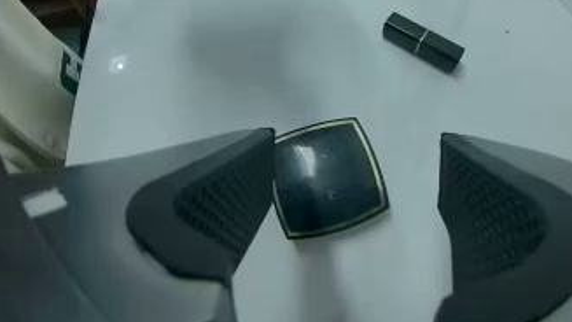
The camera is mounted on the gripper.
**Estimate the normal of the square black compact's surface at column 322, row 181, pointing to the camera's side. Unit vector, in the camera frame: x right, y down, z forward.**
x=-0.18, y=-0.21, z=-0.96

